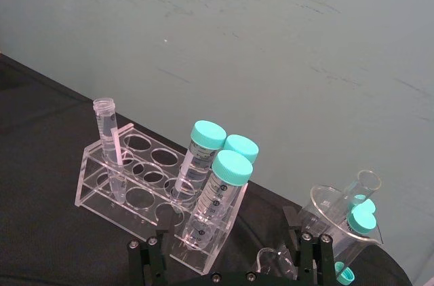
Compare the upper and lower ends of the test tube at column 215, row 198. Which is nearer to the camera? Upper.
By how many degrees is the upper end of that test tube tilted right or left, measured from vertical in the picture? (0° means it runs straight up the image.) 28° right.
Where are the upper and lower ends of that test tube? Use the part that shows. column 239, row 154 and column 190, row 247
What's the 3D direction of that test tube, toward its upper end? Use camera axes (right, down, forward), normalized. (0.38, -0.80, -0.46)
